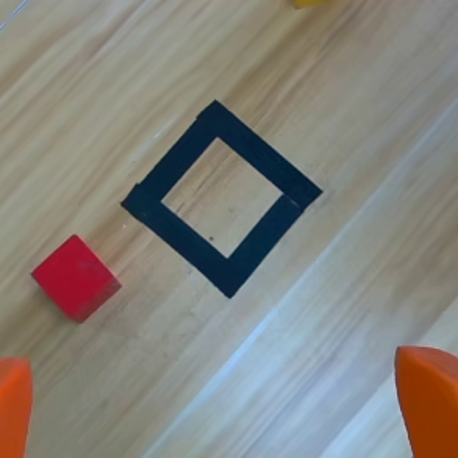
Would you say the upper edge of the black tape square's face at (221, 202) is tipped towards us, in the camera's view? no
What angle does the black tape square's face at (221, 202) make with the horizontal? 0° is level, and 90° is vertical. 0°
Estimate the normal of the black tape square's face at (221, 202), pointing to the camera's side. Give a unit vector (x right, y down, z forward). [0.06, -0.24, -0.97]
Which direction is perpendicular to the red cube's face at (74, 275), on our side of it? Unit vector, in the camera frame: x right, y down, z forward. [0.04, -0.22, -0.97]
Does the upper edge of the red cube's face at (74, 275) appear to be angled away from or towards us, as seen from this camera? away from us
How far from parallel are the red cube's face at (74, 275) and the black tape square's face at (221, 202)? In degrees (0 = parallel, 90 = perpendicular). 2°
